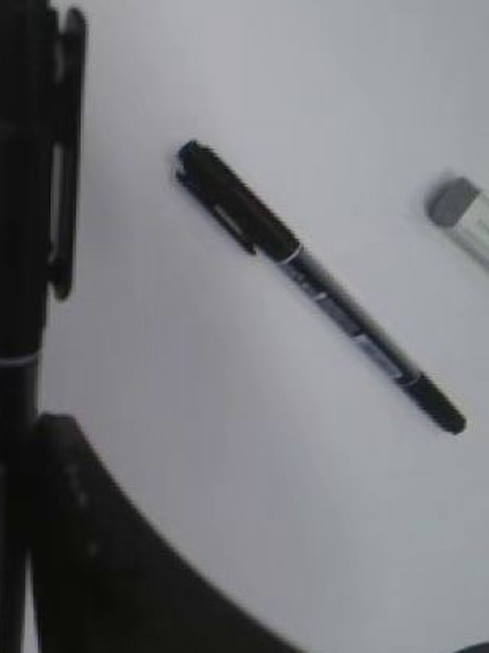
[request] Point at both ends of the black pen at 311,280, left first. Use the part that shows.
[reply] 180,150 and 463,429
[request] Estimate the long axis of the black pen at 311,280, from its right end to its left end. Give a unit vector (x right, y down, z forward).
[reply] (-0.63, -0.63, -0.46)
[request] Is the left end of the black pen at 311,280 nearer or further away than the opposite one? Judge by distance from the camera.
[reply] Nearer.
